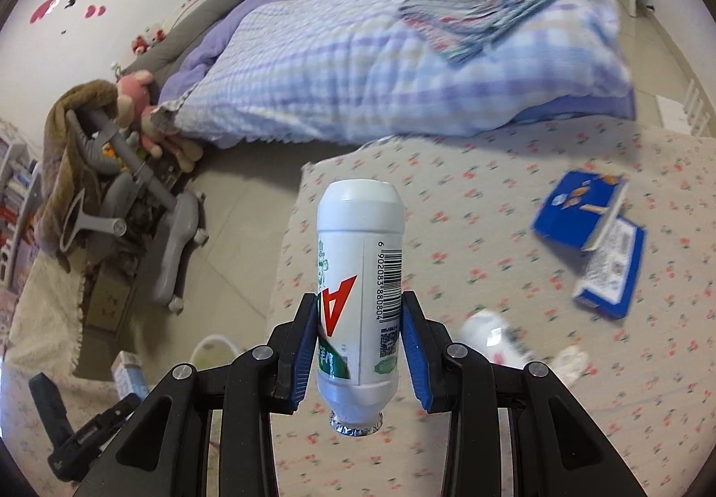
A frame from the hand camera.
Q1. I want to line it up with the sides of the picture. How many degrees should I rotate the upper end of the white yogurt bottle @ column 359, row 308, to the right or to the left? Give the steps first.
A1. Ends: upper column 364, row 179; lower column 354, row 436
Result: turn it left by 2 degrees

